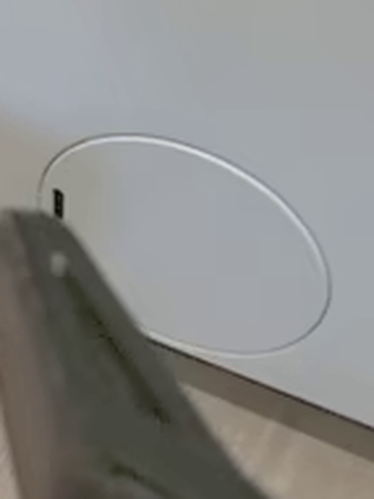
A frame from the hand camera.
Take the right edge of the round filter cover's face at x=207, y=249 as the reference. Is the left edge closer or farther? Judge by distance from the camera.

Farther

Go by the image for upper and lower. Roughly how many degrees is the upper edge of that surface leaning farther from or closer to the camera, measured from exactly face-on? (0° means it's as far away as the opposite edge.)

48° closer to the camera

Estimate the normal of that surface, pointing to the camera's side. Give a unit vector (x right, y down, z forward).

x=-0.35, y=0.70, z=-0.62

